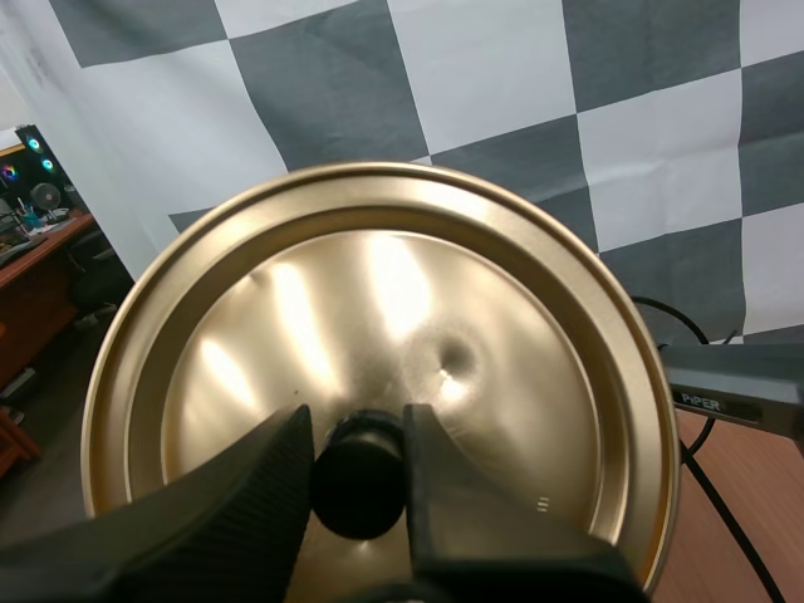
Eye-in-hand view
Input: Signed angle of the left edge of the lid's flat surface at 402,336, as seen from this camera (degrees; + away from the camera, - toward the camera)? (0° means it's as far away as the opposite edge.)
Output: 3
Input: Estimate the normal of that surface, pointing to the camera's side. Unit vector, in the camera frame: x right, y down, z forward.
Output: x=-0.06, y=-0.06, z=-1.00
